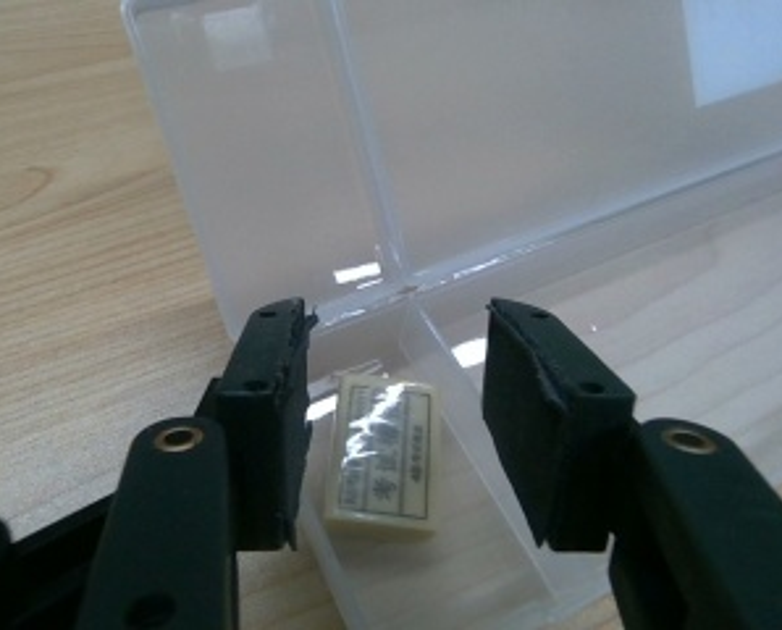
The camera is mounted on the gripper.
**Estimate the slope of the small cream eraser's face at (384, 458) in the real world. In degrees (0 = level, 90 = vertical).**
4 deg

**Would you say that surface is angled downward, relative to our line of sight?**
Nope

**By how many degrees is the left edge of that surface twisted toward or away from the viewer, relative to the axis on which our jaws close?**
3 deg toward

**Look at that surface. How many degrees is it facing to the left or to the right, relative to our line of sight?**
7 deg right

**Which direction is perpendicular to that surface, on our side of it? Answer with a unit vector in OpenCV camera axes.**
[0.12, -0.60, -0.79]

